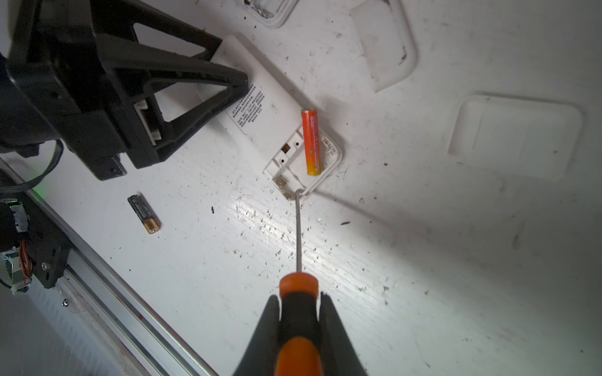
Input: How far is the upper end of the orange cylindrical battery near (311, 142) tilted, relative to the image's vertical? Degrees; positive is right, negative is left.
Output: -5
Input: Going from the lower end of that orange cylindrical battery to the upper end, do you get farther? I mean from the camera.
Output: No
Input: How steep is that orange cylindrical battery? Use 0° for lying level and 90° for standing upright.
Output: 21°
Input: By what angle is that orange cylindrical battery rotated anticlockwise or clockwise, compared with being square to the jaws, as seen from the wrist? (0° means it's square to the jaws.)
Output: 7° anticlockwise
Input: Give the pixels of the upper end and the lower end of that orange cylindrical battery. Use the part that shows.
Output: (308, 107) and (315, 176)
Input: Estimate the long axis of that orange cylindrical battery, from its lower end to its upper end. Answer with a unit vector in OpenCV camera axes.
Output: (-0.12, -0.90, -0.41)
